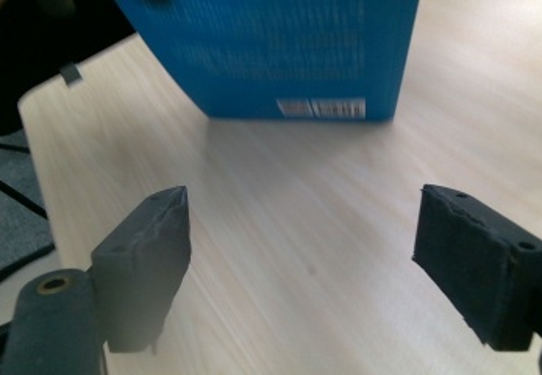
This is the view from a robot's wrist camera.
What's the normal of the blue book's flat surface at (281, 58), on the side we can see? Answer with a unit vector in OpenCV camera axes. [-0.17, 0.93, -0.34]
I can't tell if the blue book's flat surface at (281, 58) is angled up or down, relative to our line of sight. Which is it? Down.
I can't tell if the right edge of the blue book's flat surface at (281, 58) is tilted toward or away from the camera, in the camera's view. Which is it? Toward.
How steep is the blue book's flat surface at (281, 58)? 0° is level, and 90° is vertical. 78°.
